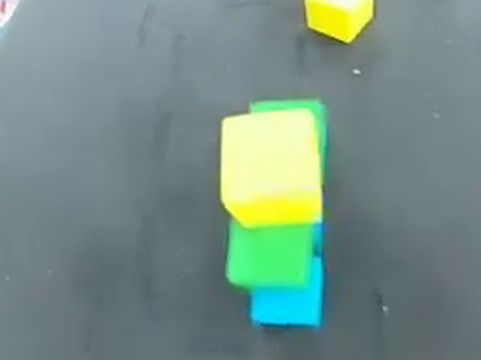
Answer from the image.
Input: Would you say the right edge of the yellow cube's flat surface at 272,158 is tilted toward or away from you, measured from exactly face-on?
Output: Toward.
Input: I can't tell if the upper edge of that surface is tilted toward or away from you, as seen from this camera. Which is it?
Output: Away.
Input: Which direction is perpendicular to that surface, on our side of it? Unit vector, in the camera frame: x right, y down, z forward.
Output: [-0.25, -0.38, -0.89]
